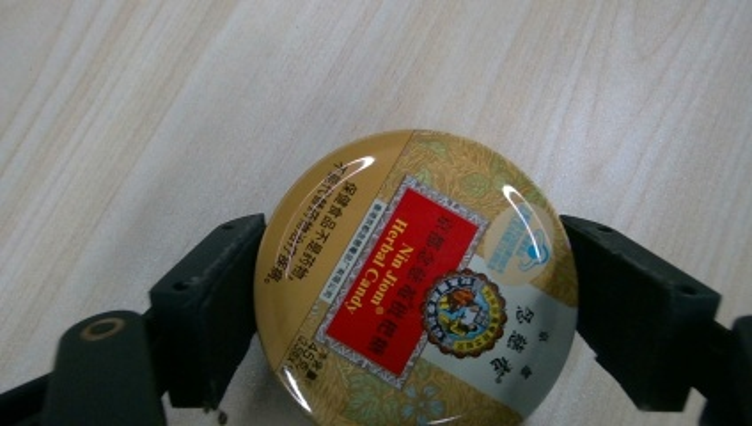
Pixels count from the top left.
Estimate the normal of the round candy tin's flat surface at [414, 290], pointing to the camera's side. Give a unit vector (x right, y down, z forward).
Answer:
(0.02, -0.14, -0.99)
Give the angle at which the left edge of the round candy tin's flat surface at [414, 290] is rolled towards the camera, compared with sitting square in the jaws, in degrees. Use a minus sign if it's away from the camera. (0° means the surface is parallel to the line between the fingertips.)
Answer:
1
